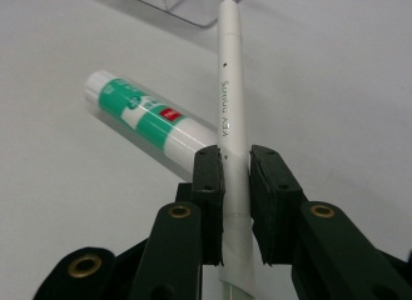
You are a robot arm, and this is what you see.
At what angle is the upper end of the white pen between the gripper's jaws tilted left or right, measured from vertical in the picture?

left by 2 degrees

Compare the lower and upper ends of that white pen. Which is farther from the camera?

upper

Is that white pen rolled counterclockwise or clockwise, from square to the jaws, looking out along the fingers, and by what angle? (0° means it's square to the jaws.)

counterclockwise by 1 degree

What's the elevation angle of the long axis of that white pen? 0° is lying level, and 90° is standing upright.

7 degrees

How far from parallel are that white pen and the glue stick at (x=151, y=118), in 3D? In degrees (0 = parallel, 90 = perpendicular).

54 degrees

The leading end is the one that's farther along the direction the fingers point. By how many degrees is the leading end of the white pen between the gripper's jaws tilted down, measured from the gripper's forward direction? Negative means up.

-51

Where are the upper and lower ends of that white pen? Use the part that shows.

(x=227, y=0) and (x=240, y=299)

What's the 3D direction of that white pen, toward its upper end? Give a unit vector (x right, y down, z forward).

(0.00, -0.93, 0.36)

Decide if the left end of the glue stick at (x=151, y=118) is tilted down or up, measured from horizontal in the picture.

up

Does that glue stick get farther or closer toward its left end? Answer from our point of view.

farther

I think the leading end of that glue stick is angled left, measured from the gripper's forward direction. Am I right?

yes

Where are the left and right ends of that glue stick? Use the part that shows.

(x=88, y=79) and (x=207, y=153)

